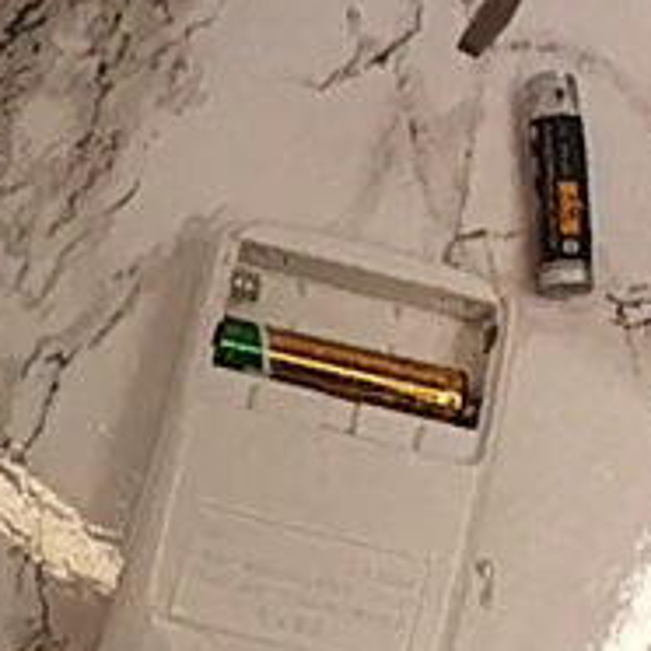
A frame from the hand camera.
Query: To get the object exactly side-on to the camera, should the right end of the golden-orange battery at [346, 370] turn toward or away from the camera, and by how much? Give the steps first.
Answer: Ends: right [479, 402]; left [213, 338]
Axis, left to right (right, down, forward): (0.96, 0.23, 0.18)
Result: turn it 12° toward the camera
